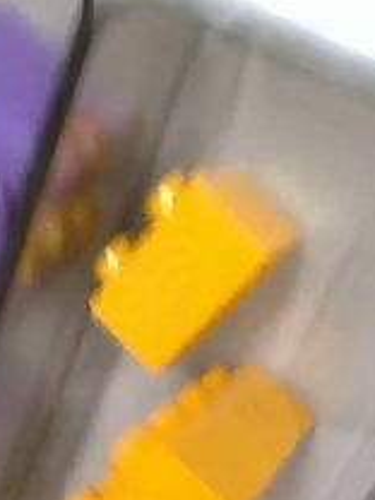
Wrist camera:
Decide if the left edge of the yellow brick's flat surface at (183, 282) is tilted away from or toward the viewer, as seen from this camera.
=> away
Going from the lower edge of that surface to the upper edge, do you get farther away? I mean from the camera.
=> no
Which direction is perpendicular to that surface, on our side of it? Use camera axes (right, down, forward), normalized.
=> [-0.26, 0.14, -0.95]
